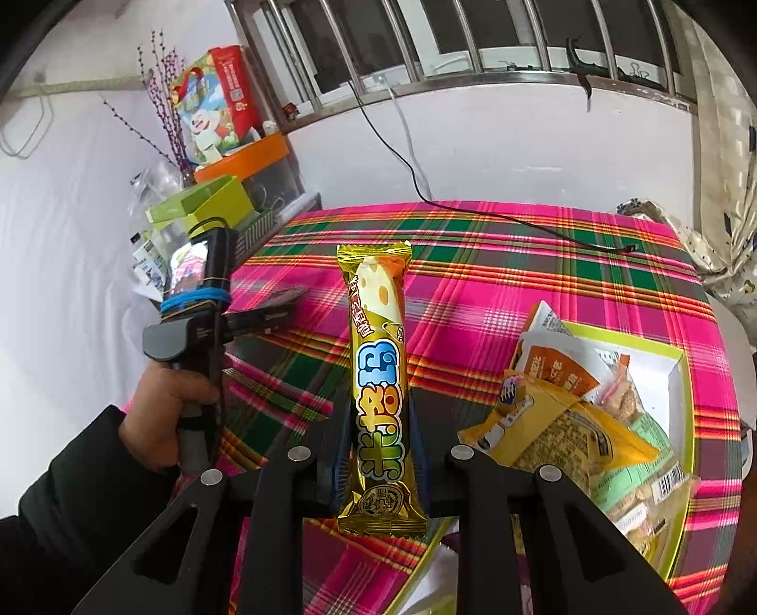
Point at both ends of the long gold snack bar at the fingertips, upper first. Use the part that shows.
column 371, row 243 and column 383, row 538
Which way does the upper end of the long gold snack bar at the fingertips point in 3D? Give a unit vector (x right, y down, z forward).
[-0.04, -0.94, 0.34]
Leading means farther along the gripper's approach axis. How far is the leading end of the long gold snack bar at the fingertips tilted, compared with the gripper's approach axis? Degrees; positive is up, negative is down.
58
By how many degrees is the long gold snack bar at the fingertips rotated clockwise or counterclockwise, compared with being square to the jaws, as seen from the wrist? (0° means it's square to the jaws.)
3 deg counterclockwise.
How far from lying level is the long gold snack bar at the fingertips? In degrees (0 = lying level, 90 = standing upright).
28 deg.
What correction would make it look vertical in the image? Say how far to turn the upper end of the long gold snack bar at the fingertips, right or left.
Turn it 2 deg right.
